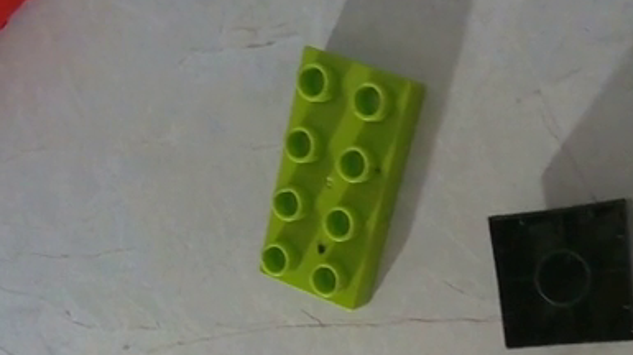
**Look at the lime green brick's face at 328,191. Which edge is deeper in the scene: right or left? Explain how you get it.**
Normal (right, down, forward): [-0.50, 0.03, -0.87]
Result: Left

